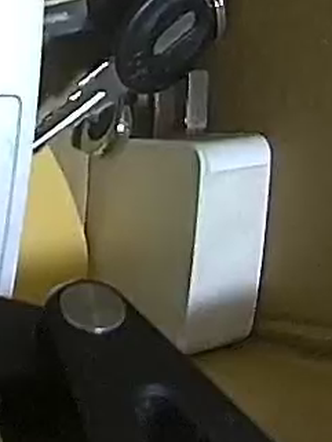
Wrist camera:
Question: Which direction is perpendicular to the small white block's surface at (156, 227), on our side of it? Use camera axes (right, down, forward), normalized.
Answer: (-0.71, 0.11, -0.70)

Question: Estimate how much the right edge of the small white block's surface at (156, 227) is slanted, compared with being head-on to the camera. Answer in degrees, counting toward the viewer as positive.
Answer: 46

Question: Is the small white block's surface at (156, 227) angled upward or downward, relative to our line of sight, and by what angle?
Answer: down by 9 deg

